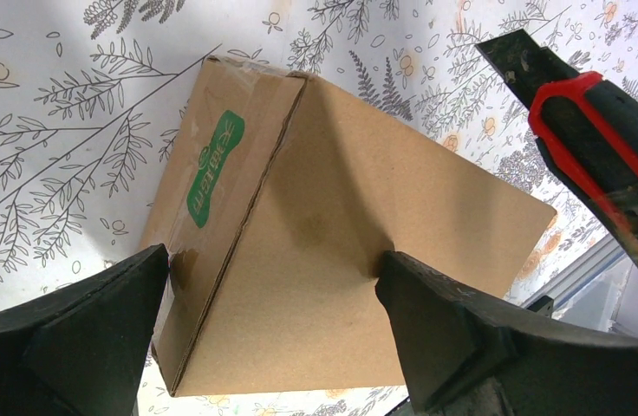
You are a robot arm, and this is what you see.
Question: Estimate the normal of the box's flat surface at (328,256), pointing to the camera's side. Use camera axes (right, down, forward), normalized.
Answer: [0.52, 0.36, -0.77]

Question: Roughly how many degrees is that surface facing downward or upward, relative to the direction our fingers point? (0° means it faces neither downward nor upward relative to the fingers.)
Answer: 26 degrees upward

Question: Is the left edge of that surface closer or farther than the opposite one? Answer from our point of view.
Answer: closer

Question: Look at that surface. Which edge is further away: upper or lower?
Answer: the lower edge

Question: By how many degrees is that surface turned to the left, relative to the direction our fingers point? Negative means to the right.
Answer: -29

